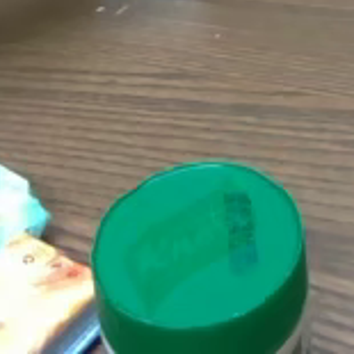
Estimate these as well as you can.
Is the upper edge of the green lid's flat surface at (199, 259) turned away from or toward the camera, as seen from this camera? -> away from the camera
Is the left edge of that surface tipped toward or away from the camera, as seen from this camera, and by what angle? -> away from the camera by 7 degrees
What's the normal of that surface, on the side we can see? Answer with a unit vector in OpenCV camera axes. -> [-0.11, -0.70, -0.70]
